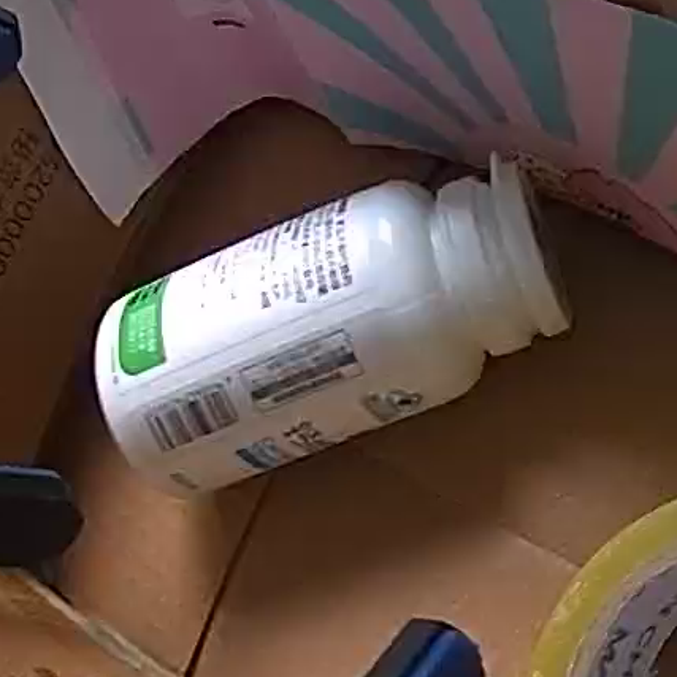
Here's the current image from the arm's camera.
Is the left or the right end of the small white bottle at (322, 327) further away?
The left end
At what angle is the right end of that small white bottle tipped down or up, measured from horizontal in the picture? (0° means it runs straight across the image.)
25 degrees up
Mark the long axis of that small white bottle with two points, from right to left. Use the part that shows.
(542, 233) and (110, 431)
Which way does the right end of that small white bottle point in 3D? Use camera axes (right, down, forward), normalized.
x=0.89, y=-0.37, z=-0.27
